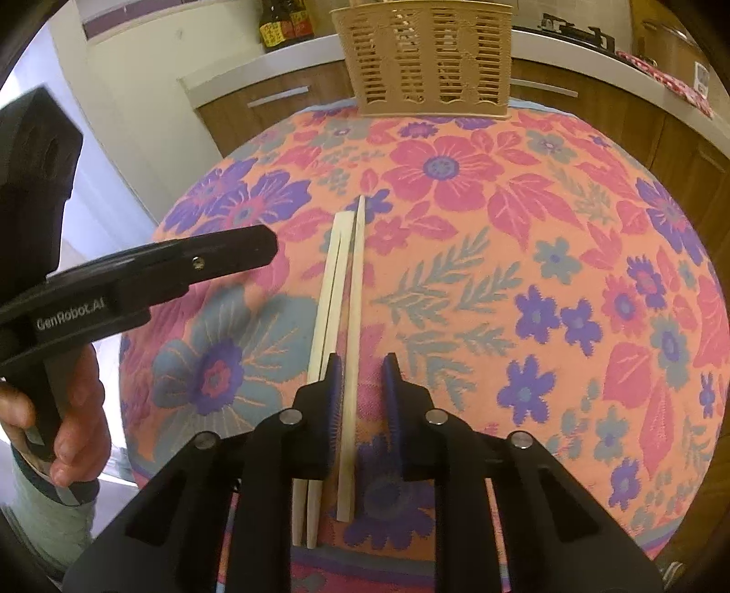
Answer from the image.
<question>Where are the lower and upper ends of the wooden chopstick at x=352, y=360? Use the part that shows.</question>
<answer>x=344, y=521 and x=362, y=195</answer>
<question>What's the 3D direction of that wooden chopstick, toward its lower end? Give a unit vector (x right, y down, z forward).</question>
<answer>(-0.04, 0.86, -0.51)</answer>
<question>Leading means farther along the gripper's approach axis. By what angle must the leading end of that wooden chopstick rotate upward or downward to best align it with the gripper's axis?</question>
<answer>turn it 45 degrees downward</answer>
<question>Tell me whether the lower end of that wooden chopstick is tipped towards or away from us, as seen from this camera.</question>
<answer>towards us</answer>
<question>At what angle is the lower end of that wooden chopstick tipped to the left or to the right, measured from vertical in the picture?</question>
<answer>3 degrees to the left</answer>
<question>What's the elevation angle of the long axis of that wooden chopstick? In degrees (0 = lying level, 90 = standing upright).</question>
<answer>1 degree</answer>
